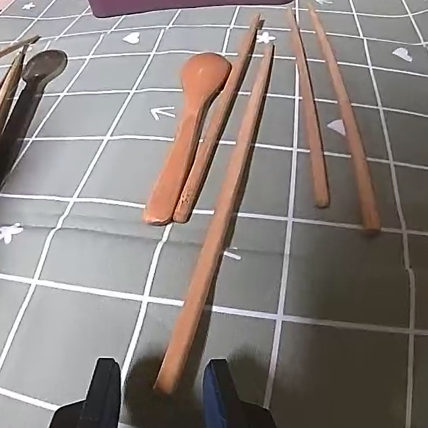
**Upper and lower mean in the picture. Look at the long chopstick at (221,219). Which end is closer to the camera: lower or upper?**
the lower end

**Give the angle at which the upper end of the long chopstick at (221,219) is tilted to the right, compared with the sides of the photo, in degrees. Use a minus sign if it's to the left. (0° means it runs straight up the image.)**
17

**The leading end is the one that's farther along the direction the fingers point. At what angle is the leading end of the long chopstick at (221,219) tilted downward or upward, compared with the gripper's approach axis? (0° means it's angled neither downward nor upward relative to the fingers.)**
42° upward

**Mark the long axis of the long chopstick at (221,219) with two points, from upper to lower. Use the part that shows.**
(272,44) and (164,392)

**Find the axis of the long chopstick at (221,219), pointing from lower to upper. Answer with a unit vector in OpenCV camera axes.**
(0.24, -0.72, 0.65)

